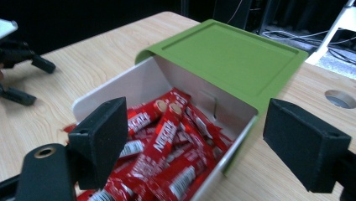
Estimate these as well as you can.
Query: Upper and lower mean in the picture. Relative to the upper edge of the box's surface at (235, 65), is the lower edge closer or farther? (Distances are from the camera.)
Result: closer
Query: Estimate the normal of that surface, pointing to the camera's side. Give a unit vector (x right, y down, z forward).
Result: (0.02, -0.73, -0.69)
